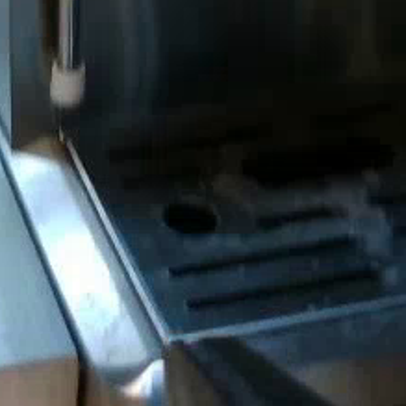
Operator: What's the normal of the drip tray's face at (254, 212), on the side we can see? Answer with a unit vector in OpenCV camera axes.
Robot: [0.11, -0.73, -0.68]
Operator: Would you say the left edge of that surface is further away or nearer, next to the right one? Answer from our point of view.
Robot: Nearer.
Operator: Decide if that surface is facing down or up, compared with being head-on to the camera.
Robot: Up.
